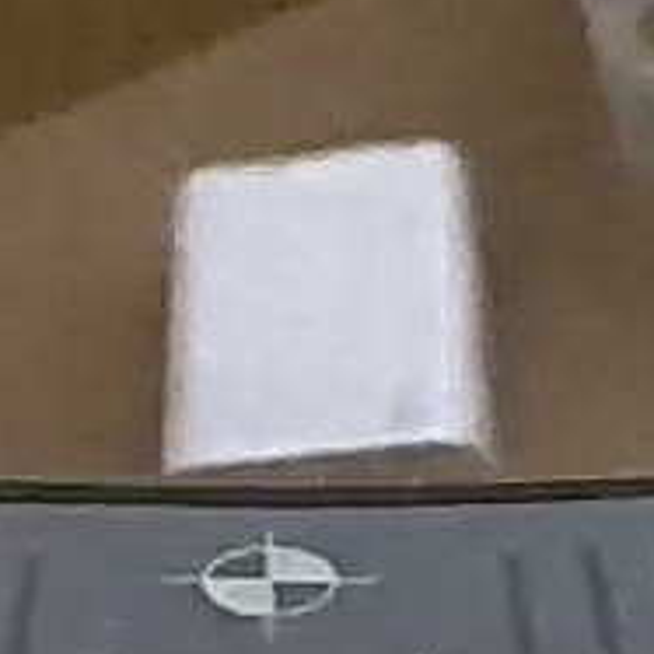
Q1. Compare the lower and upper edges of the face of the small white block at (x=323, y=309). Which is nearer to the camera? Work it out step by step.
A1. Normal (right, down, forward): (-0.15, -0.50, -0.85)
Result: The lower edge

